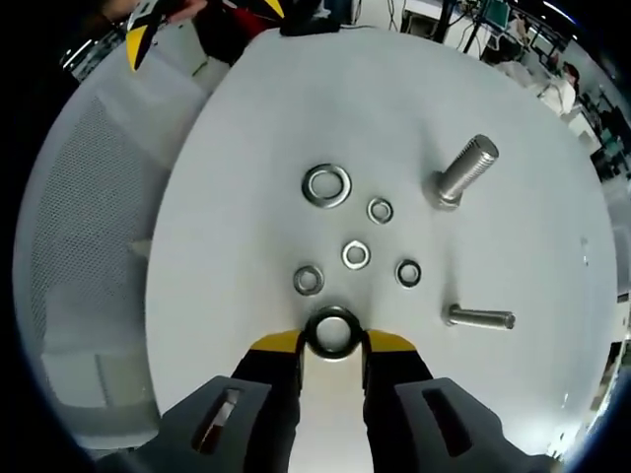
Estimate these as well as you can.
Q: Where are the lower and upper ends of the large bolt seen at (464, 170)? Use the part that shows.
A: (436, 199) and (491, 141)
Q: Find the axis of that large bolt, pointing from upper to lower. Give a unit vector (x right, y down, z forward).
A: [0.03, 0.28, 0.96]
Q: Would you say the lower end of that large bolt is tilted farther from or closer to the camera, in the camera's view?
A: Farther from the camera
